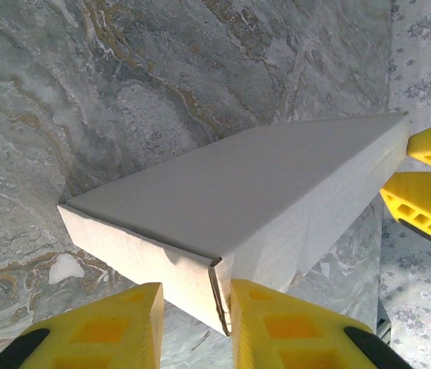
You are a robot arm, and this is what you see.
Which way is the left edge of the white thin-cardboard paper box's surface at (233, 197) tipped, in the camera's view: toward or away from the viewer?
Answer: Away from the viewer.
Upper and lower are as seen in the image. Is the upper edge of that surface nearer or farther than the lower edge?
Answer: Farther.
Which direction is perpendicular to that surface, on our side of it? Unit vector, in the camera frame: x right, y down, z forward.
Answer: [-0.20, -0.92, -0.33]
